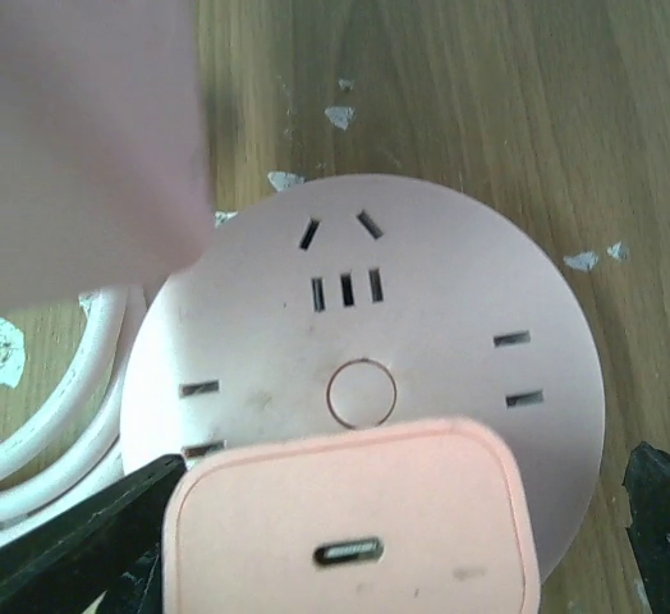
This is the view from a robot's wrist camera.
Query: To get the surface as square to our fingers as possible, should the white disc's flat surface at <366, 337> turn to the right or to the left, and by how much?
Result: 0°
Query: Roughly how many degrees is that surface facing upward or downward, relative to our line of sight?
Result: upward by 11°
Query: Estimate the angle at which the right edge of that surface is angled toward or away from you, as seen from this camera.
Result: toward me by 6°
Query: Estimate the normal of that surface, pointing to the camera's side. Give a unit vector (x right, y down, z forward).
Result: [-0.15, -0.25, -0.96]
